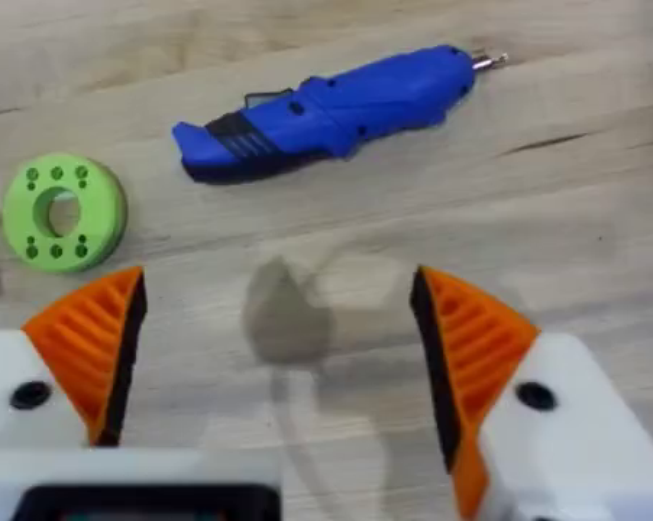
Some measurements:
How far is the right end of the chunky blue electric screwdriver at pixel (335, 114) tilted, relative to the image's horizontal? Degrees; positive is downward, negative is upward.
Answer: -19
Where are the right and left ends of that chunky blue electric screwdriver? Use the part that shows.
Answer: (505, 54) and (184, 168)
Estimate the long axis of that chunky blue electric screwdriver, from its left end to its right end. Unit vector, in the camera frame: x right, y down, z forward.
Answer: [0.95, -0.31, -0.01]
